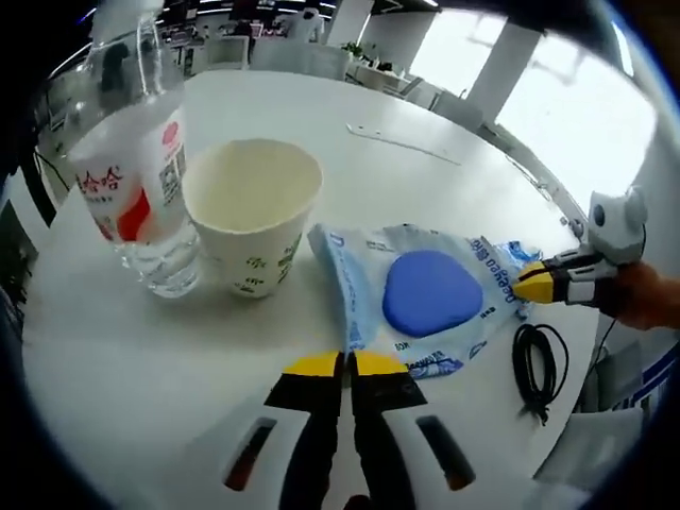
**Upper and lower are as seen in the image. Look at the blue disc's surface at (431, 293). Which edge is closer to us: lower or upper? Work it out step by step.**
Normal (right, down, forward): (0.23, -0.55, -0.80)
Result: lower

